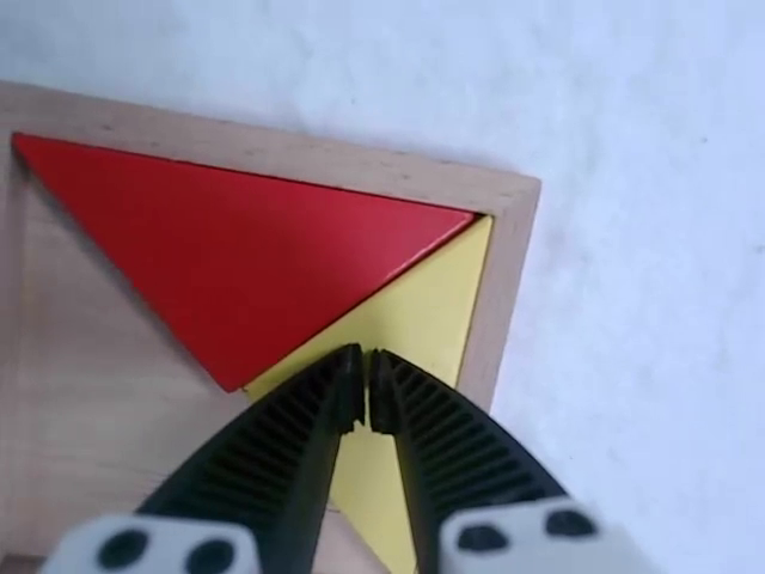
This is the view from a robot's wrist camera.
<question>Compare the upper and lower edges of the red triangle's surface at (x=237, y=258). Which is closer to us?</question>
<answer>the upper edge</answer>
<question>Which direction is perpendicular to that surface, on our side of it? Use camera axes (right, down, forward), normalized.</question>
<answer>x=0.11, y=0.19, z=-0.97</answer>
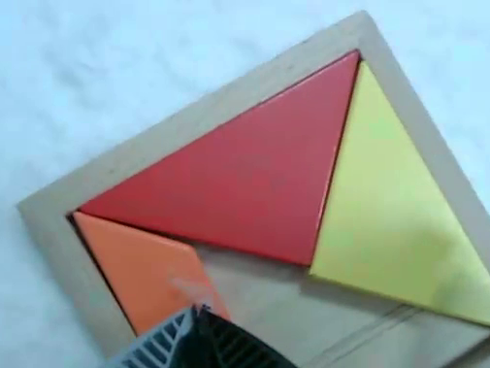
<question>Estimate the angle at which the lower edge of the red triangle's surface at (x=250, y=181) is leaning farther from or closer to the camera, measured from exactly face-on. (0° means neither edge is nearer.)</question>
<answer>closer to the camera by 6 degrees</answer>
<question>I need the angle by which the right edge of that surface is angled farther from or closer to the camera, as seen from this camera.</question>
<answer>farther from the camera by 7 degrees</answer>
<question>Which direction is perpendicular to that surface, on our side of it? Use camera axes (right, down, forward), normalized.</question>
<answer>x=0.11, y=-0.10, z=-0.99</answer>
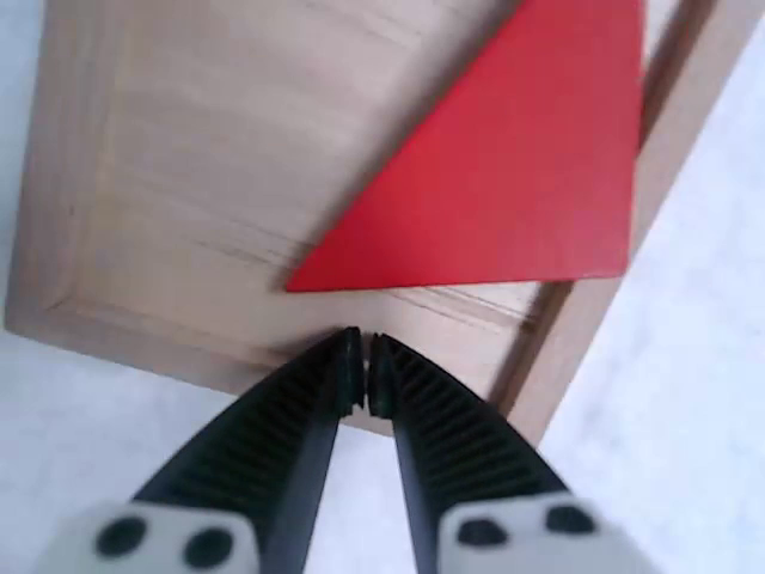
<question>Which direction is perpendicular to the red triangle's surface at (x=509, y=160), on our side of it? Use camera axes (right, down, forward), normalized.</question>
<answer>x=0.01, y=0.26, z=-0.97</answer>
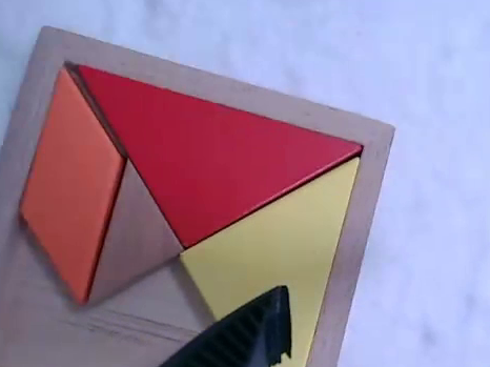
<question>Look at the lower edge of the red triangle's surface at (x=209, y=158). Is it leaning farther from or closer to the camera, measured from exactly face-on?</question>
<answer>closer to the camera</answer>
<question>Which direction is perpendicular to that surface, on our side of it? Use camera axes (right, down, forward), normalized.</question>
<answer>x=-0.07, y=-0.23, z=-0.97</answer>
